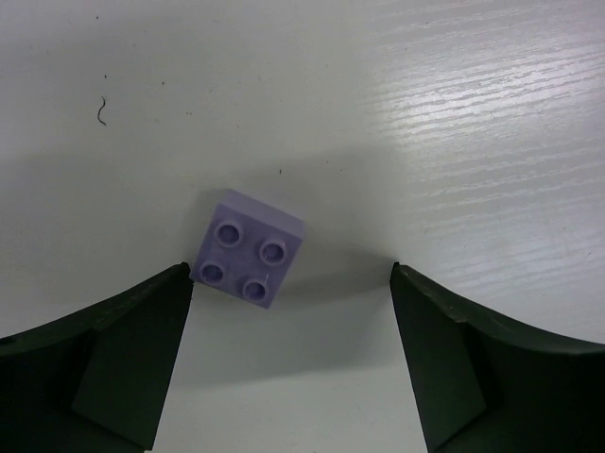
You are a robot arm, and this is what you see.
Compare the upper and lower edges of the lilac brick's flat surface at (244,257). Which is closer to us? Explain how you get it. Normal (right, down, forward): x=0.00, y=0.29, z=-0.96
Result: the upper edge
